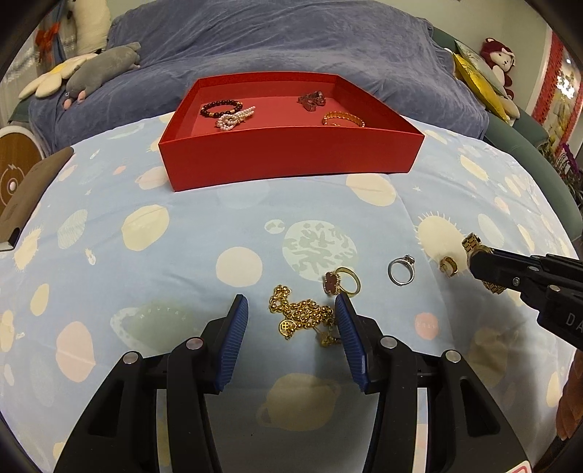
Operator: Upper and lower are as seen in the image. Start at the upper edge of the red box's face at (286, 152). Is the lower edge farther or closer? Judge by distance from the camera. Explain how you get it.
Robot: Normal (right, down, forward): x=0.22, y=0.79, z=-0.57
Result: farther
